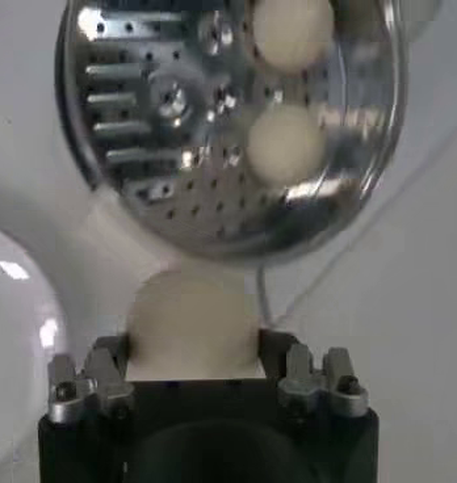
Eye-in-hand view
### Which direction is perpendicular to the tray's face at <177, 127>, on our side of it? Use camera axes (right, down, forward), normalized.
(0.42, 0.13, -0.90)

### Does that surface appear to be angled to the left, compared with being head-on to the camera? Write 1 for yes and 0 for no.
0

